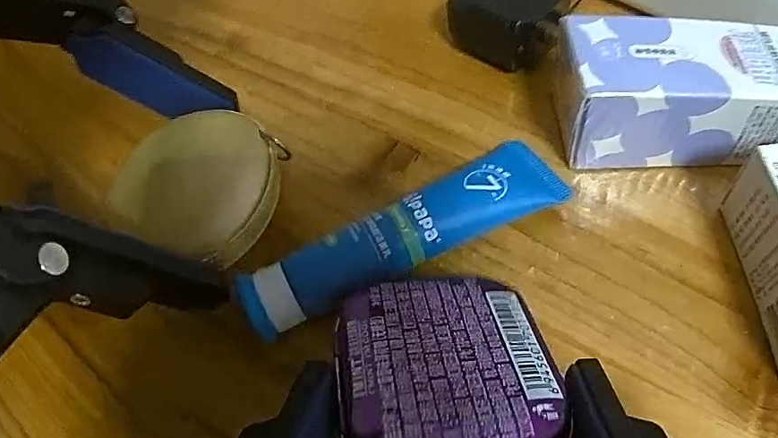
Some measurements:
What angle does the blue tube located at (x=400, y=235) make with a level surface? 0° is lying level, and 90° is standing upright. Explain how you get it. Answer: Ends: right (x=555, y=157); left (x=245, y=315)
Axis, left to right (right, down, forward): (0.88, -0.45, 0.14)
Up: (-0.13, -0.49, -0.86)
Result: 1 deg
